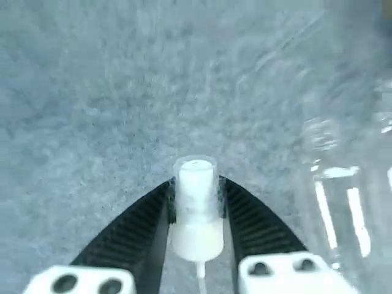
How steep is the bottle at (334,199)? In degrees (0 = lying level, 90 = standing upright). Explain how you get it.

Ends: upper (316,117); lower (352,293)
Axis, lower to upper (right, down, forward): (-0.28, -0.94, -0.18)
Up: (-0.11, 0.23, -0.97)
Result: 1°.

